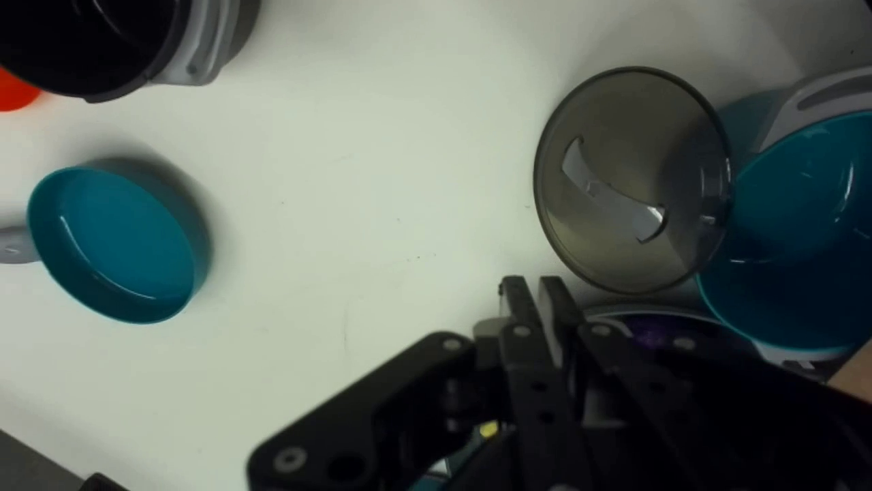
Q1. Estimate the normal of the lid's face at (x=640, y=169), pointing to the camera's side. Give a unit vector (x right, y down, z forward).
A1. x=-0.29, y=0.37, z=-0.88

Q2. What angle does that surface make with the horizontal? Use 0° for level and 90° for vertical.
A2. 10°

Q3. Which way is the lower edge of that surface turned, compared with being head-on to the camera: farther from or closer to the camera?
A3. farther

